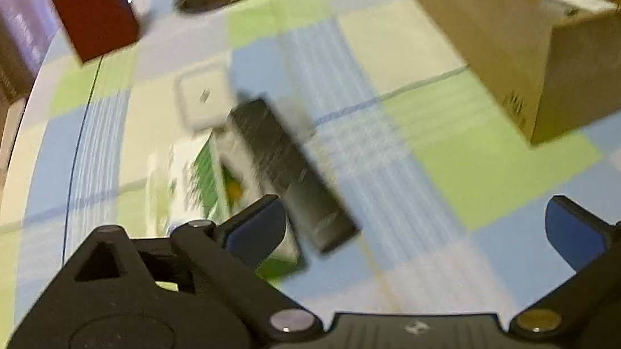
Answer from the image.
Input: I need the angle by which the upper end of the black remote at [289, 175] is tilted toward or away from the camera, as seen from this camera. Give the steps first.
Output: Ends: upper [244, 100]; lower [337, 247]
Axis, lower to upper (right, down, forward): [-0.50, -0.74, 0.46]
Result: 30 deg away from the camera
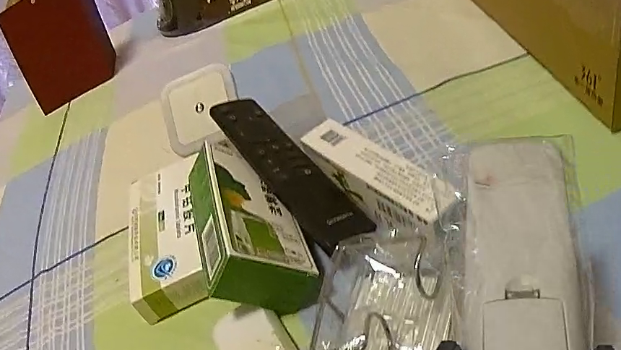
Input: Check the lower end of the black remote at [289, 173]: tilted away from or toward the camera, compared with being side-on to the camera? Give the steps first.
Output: Ends: lower [358, 248]; upper [224, 96]
Axis, upper to lower (right, down, forward): [0.56, 0.59, -0.58]
Result: toward the camera
